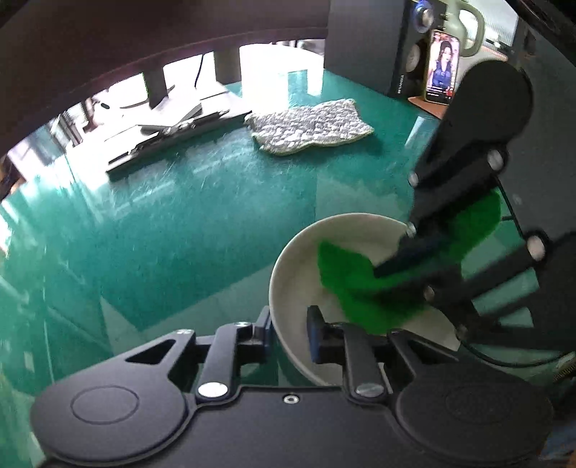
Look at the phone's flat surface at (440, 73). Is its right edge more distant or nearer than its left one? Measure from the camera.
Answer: more distant
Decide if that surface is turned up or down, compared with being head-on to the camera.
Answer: down
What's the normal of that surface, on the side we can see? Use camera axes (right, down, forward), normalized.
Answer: [0.18, 0.62, -0.76]
